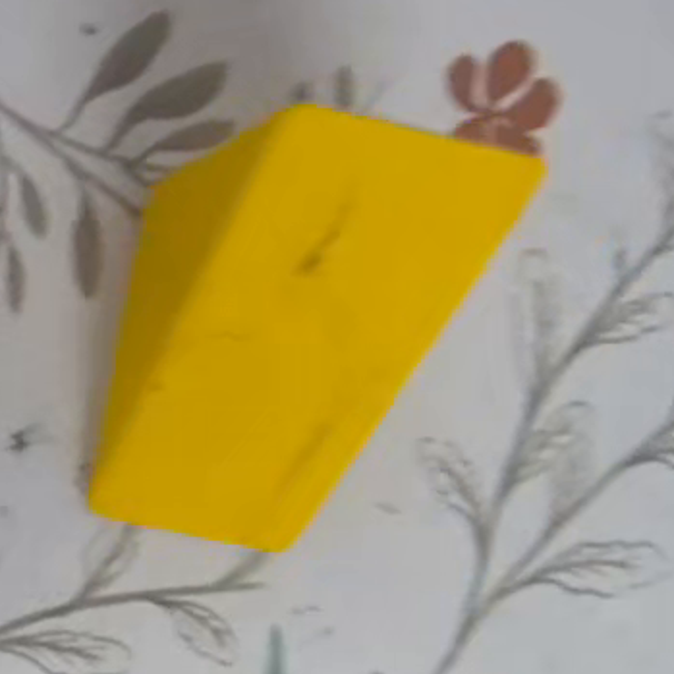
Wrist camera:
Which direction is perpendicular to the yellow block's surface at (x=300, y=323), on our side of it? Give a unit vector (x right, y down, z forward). (0.19, 0.64, -0.75)
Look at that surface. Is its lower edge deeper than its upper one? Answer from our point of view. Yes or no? Yes.
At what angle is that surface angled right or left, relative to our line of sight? 13° right.
